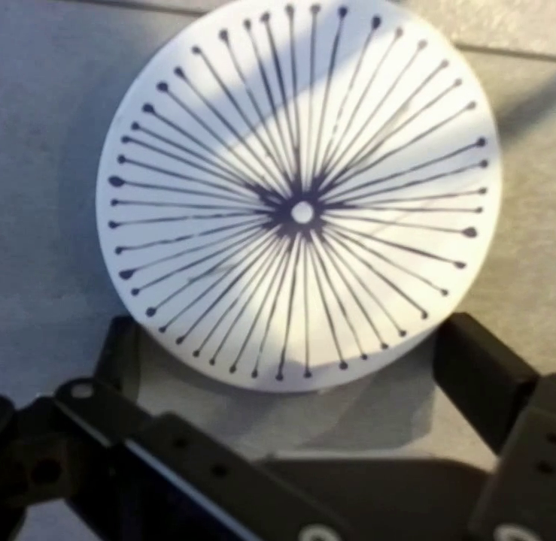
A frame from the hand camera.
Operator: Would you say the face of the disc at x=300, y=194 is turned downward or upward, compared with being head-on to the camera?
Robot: Down.
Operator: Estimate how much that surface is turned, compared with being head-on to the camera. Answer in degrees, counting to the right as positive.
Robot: 12
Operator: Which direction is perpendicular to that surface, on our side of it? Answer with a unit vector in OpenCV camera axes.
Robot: x=0.17, y=0.27, z=-0.95
